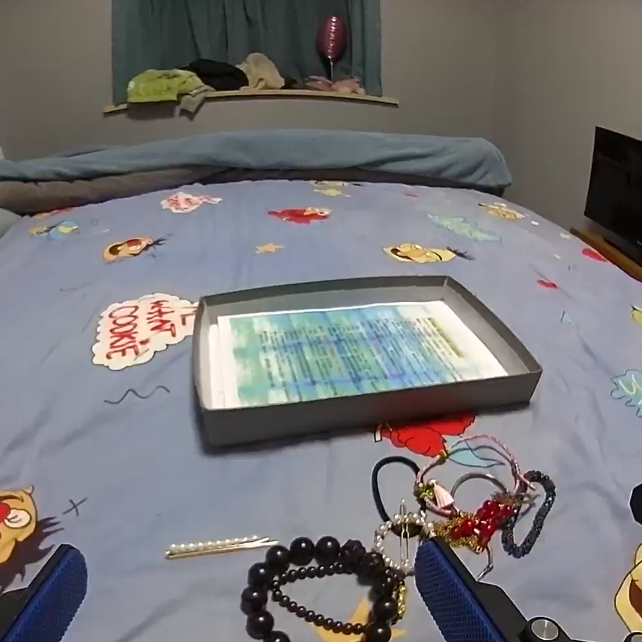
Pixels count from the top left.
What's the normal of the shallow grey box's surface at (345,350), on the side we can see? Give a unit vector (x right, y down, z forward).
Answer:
[0.02, -0.86, -0.51]
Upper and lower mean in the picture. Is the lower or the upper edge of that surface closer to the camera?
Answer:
The lower edge.
